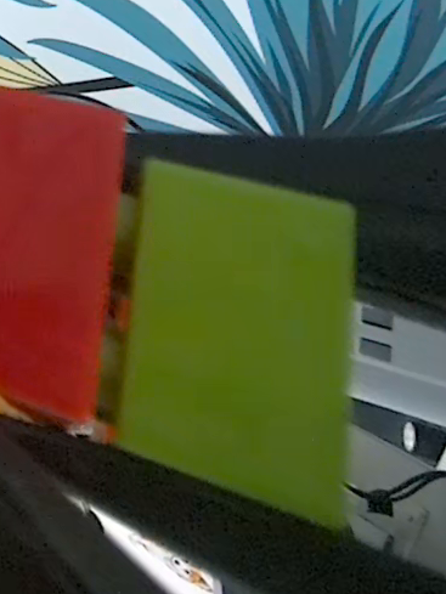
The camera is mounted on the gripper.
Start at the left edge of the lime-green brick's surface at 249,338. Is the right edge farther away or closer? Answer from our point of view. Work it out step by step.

Normal (right, down, forward): (0.34, -0.02, -0.94)
Result: Farther away

